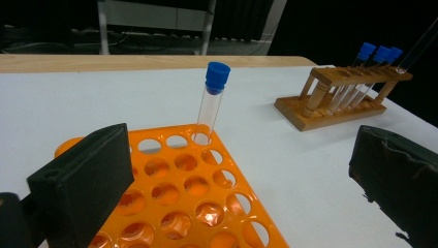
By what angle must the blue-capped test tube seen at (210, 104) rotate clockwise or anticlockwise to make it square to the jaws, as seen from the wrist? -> Turn it anticlockwise by 14°.
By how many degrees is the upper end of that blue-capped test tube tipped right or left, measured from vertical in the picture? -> Right by 14°.
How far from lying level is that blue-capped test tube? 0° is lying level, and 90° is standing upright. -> 90°.
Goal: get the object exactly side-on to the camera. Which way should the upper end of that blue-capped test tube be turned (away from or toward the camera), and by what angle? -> Turn it away from the camera by 34°.
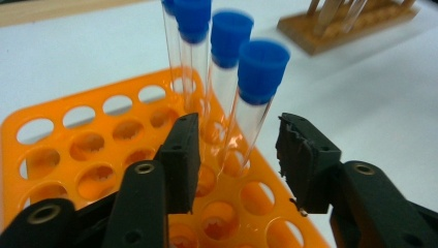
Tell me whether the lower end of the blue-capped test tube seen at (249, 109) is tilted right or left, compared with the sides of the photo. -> Left.
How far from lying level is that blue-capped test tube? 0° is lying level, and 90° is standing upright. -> 88°.
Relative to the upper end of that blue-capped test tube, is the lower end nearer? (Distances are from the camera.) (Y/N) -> N
